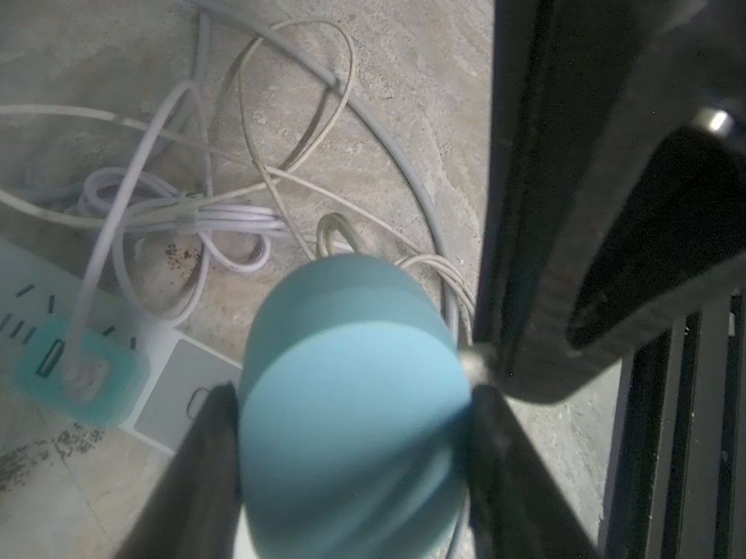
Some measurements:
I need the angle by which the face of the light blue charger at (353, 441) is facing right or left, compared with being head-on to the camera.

right by 9 degrees

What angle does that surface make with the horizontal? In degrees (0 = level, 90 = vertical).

31 degrees

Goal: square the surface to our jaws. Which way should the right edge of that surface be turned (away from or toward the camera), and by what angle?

turn it toward the camera by 7 degrees

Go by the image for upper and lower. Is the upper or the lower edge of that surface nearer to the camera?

the upper edge

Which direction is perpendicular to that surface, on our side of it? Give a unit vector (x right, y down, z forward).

(0.16, 0.38, -0.91)

